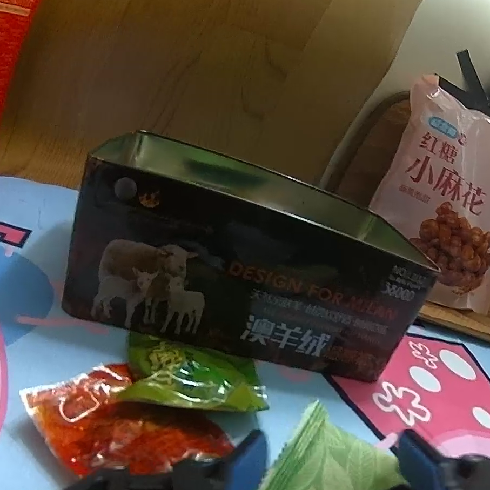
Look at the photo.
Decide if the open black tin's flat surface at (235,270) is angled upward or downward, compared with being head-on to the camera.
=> Down
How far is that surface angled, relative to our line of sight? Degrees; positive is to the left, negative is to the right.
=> -3
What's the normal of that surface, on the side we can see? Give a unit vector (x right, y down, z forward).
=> x=0.06, y=0.37, z=-0.93
